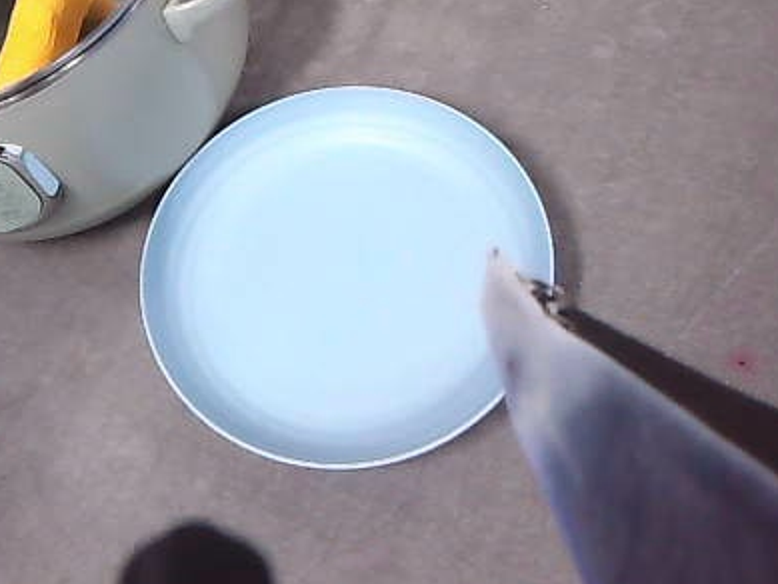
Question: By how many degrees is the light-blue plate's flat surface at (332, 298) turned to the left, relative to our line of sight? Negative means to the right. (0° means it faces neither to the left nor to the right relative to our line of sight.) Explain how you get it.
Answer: Normal (right, down, forward): x=-0.12, y=-0.37, z=-0.92
Result: 11

